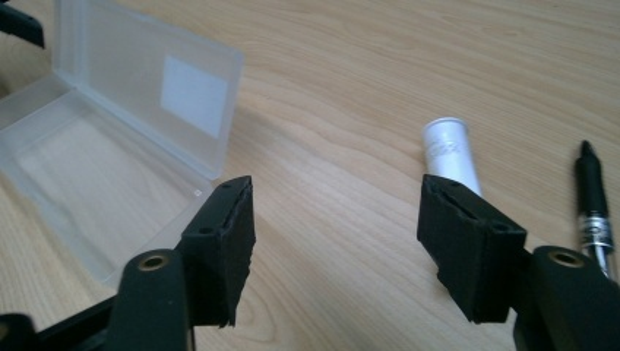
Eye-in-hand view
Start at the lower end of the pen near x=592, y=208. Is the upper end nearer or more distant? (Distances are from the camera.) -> More distant
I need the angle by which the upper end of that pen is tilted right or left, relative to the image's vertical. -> Left by 7°
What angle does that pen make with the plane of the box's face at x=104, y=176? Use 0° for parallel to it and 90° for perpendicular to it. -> 2°
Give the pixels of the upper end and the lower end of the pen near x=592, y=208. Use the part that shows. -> x=584, y=141 and x=601, y=278
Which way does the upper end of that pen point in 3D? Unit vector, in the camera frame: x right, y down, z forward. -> x=0.36, y=-0.78, z=0.51
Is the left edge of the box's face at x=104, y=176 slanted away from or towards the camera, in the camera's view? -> Away
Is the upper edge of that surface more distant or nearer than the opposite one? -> More distant
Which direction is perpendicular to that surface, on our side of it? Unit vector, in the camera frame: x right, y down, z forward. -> x=-0.09, y=-0.61, z=-0.79
